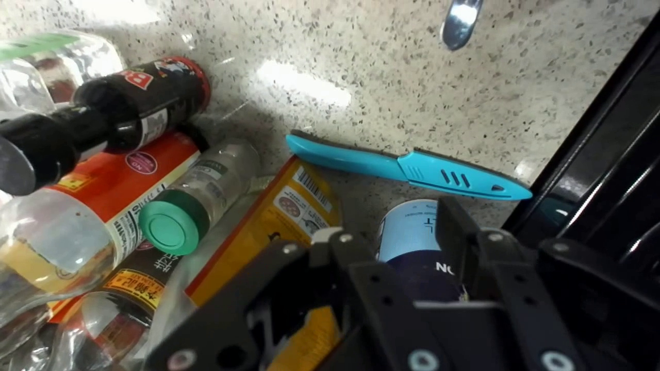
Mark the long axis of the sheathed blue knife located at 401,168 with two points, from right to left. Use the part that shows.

532,193 and 284,145

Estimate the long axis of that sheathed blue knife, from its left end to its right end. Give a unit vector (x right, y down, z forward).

x=0.98, y=0.20, z=-0.09

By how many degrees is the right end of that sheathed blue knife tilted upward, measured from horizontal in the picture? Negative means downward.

-11

